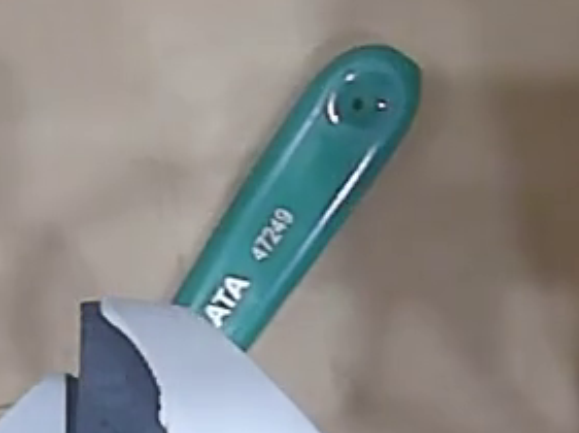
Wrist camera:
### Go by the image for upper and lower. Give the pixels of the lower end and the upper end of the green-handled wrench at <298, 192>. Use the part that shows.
<211, 328> and <391, 45>

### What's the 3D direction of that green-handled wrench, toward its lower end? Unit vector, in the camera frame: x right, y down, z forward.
x=-0.53, y=0.84, z=0.14

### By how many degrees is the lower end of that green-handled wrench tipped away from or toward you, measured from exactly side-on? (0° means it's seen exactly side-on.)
away by 7 degrees

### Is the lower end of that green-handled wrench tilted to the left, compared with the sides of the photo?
yep

